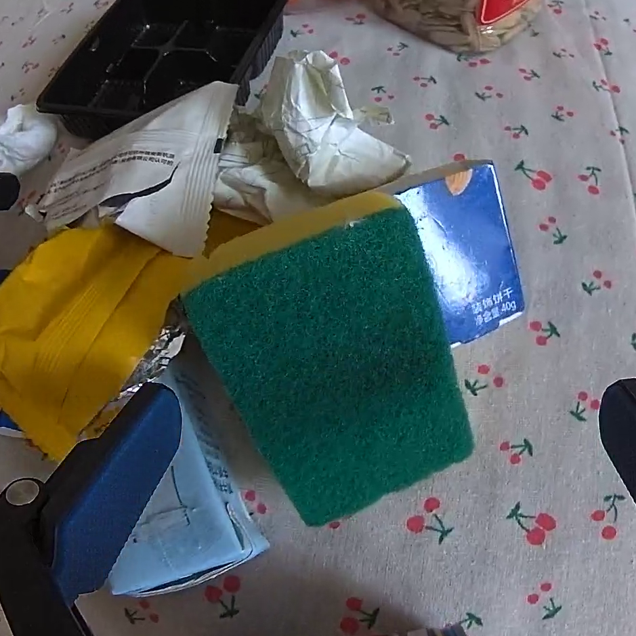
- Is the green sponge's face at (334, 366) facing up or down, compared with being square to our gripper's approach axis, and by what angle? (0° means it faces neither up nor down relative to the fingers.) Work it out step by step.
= Normal (right, down, forward): [0.17, 0.39, -0.91]
Fingers: [0.14, -0.42, 0.90]
Result: 1° up
